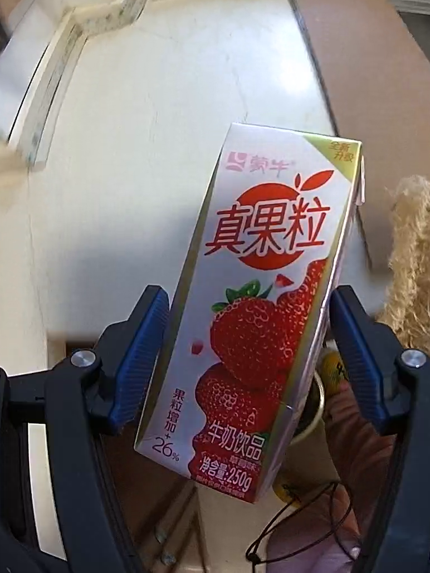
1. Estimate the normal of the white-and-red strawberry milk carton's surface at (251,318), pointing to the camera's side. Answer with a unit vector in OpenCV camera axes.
x=-0.31, y=-0.12, z=-0.94
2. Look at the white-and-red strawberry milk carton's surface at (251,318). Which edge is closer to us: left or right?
the right edge
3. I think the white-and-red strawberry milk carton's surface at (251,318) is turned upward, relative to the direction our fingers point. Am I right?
yes
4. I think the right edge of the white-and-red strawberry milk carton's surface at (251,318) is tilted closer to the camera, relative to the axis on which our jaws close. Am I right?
yes
